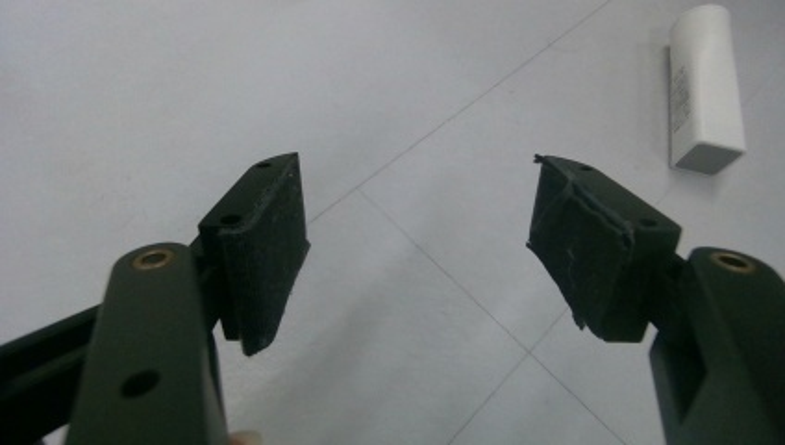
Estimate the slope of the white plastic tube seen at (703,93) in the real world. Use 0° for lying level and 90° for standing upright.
4 deg
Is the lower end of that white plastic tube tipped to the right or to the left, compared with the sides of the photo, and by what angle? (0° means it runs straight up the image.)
to the right by 1 deg
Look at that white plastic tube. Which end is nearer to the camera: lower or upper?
the lower end
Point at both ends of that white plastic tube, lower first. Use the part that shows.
(705,174) and (702,6)
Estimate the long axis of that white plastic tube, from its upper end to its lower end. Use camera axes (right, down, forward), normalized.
(-0.29, 0.87, -0.39)
